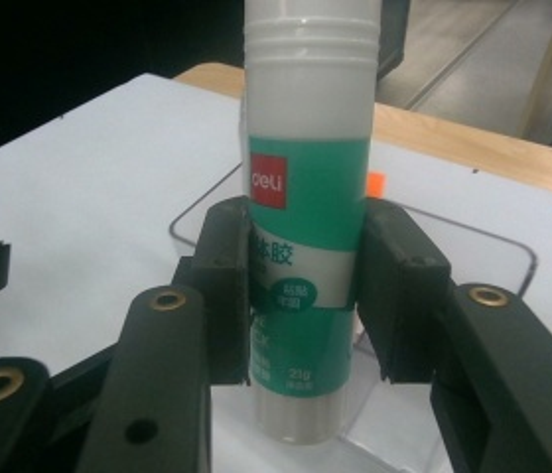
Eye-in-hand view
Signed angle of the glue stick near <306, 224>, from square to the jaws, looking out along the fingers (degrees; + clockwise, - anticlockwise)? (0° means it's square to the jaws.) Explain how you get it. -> Ends: upper <317, 0>; lower <294, 442>
Axis, lower to upper (right, down, forward): [0.03, -0.96, -0.27]
Fingers: [-0.01, -0.31, 0.95]
Result: 1
